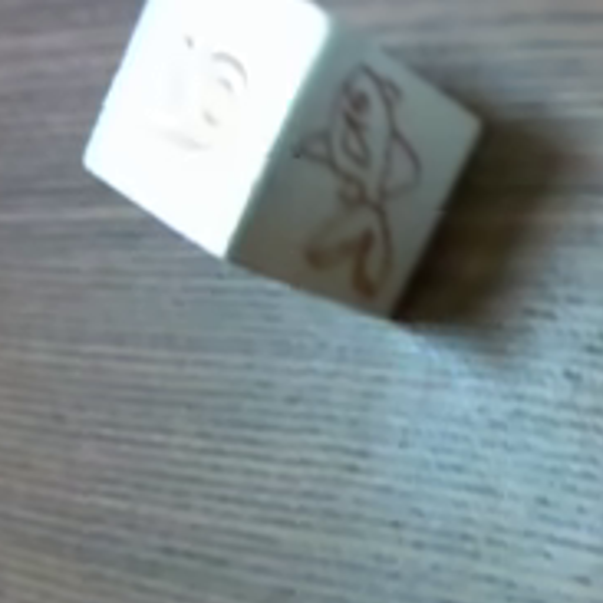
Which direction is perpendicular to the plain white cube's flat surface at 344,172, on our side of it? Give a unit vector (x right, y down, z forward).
(0.57, 0.39, -0.73)
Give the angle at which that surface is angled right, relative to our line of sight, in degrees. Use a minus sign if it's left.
38
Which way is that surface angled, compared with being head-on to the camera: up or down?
Down
